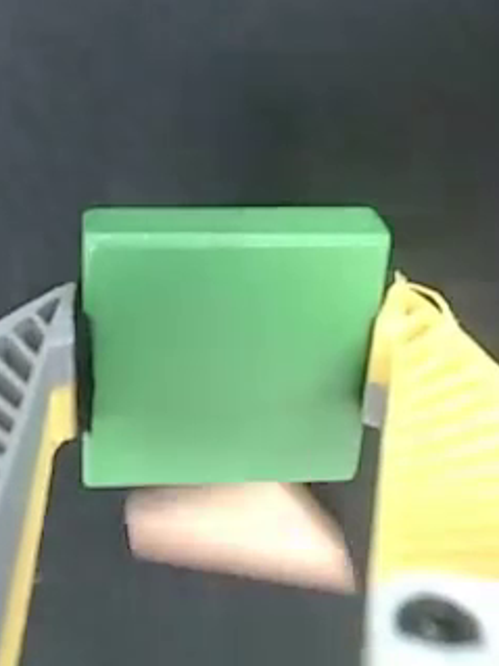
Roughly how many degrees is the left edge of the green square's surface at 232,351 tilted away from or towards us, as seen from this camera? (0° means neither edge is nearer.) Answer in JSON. {"direction": "towards", "degrees": 6}
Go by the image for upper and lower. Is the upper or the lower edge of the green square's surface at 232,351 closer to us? Upper.
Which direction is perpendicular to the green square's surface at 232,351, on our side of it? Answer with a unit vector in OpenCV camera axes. (0.10, 0.60, -0.80)
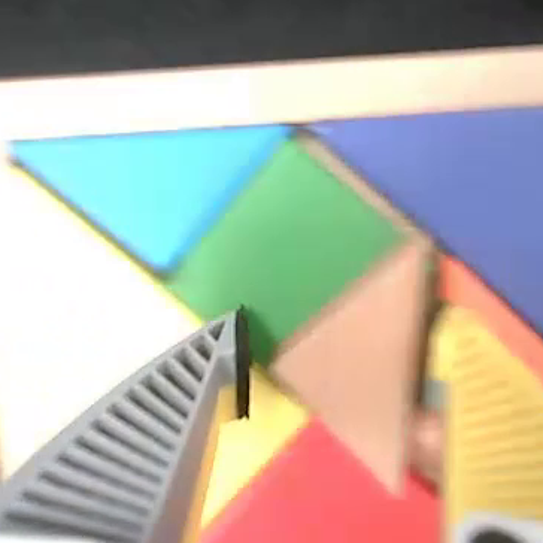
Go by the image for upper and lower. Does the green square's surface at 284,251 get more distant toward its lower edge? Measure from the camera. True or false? True.
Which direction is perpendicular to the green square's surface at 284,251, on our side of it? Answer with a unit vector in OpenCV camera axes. (0.00, 0.29, -0.96)
